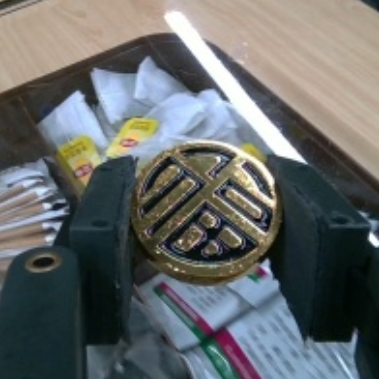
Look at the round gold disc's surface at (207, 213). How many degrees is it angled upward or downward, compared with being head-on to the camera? up by 24°
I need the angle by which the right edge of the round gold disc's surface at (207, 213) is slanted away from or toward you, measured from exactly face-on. toward by 1°
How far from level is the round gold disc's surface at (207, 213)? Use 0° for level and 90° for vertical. 8°
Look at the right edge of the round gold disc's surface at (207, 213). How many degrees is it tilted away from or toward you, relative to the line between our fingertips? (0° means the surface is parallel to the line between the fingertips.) toward by 6°
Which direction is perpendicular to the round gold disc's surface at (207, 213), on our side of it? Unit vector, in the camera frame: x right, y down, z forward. (-0.05, -0.46, -0.89)
